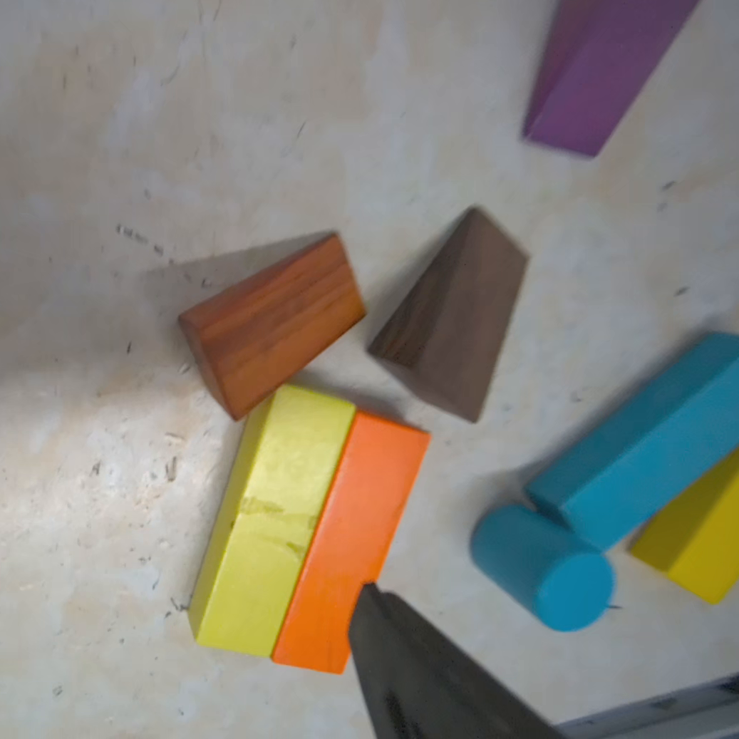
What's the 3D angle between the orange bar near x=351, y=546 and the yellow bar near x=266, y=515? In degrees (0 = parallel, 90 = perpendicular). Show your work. Ends: upper x=401, y=422; lower x=298, y=679
Axis, lower to upper (right, down, forward): (0.36, -0.93, -0.01)
Other ends: upper x=306, y=386; lower x=222, y=658
Other axis, lower to upper: (0.31, -0.95, -0.06)
Result: 4 degrees
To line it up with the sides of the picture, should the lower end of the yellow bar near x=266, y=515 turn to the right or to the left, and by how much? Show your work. Ends: lower x=222, y=658; upper x=306, y=386
Result: turn it right by 17 degrees
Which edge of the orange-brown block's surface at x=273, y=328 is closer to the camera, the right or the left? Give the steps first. Normal (right, down, forward): (0.74, 0.06, -0.67)
Result: left
